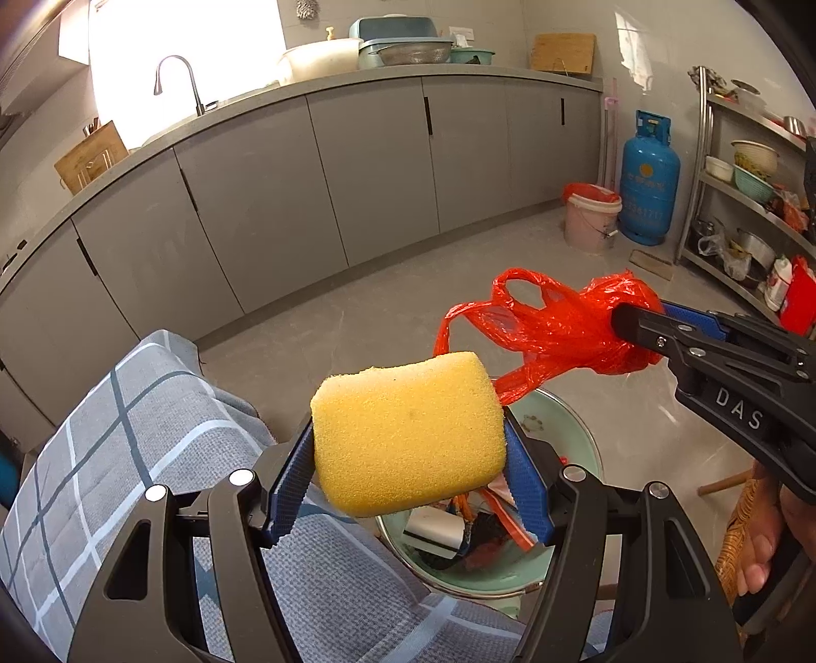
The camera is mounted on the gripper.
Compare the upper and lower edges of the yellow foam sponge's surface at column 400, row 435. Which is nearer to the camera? lower
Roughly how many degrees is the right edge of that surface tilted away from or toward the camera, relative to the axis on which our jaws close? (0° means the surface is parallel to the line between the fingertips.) 0 degrees
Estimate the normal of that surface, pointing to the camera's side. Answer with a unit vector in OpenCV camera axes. x=0.02, y=-0.58, z=-0.81
